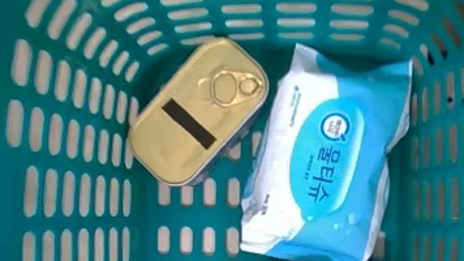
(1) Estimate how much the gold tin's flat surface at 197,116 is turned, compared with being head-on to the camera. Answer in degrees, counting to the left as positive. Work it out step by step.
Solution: Normal (right, down, forward): [-0.09, -0.18, -0.98]
Result: 9
